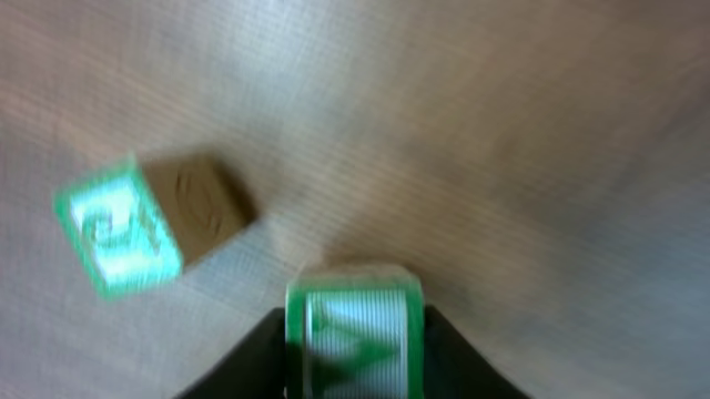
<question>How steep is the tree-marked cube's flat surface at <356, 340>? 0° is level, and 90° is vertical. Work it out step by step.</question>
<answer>Normal (right, down, forward): [-0.04, -0.04, -1.00]
Up: [-0.20, 0.22, -0.95]
Result: 18 degrees</answer>
